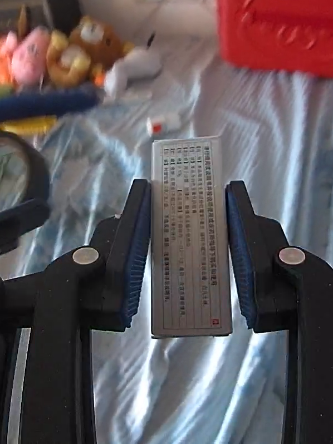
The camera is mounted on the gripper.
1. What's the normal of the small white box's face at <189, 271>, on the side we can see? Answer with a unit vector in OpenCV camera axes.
[-0.31, -0.20, -0.93]
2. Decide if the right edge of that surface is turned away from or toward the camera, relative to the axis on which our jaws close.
toward
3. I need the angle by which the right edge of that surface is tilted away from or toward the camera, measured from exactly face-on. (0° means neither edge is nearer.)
toward by 15°
